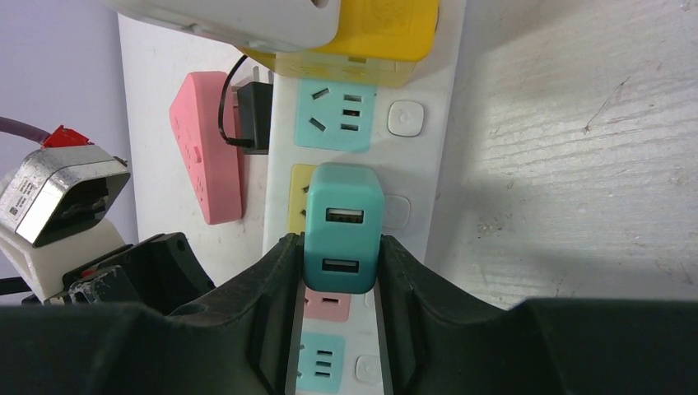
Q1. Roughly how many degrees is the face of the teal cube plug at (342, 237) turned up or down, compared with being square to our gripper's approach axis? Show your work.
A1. Normal (right, down, forward): (-0.01, 0.18, -0.98)
Fingers: (-0.01, -0.77, 0.64)
Result: 40° up

